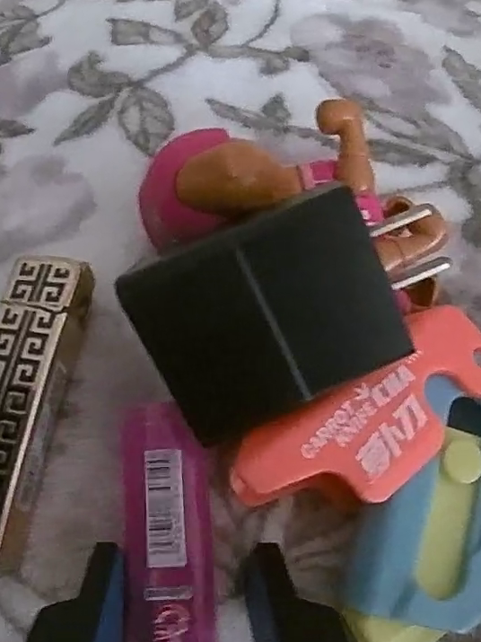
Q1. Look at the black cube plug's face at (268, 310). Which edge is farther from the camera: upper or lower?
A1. Lower

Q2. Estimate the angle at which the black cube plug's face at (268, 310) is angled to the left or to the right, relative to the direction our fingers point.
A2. Left by 5°

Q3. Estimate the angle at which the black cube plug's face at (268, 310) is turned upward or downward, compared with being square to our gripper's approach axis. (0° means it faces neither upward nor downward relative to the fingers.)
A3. Down by 11°

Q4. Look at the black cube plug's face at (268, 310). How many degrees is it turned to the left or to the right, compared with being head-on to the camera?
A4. Right by 4°

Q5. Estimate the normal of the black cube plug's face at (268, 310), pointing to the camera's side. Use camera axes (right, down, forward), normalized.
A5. x=0.03, y=0.27, z=-0.96

